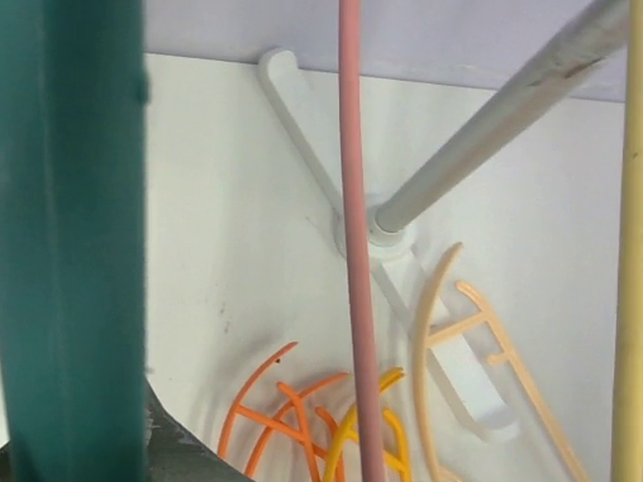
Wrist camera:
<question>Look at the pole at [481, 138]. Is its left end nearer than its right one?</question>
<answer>Nope</answer>
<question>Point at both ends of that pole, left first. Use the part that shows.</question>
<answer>[371, 236] and [632, 3]</answer>
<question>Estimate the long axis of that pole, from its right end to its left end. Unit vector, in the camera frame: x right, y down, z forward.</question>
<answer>[-0.23, 0.29, 0.93]</answer>
